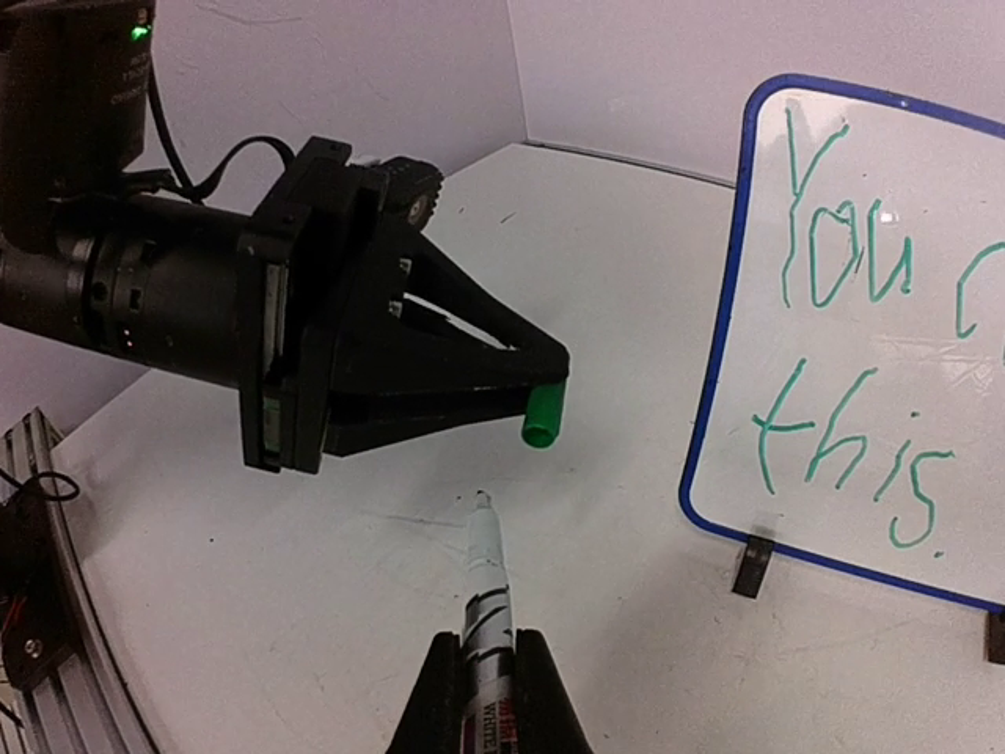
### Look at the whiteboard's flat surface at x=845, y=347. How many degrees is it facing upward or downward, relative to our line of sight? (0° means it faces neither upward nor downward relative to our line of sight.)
19 degrees down

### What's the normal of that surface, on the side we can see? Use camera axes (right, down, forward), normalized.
x=-0.50, y=0.37, z=-0.78

